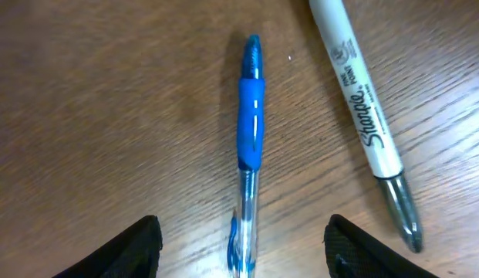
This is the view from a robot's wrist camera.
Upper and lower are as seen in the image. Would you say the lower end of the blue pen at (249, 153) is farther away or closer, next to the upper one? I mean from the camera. farther away
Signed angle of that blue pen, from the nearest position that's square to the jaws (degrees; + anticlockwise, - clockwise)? -2
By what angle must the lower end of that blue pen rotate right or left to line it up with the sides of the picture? turn it 3° right
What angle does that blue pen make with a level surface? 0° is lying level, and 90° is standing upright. 3°
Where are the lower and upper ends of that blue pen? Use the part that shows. (242, 277) and (255, 35)
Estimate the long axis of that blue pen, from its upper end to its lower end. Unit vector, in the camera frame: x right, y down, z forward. [-0.03, 0.92, 0.39]
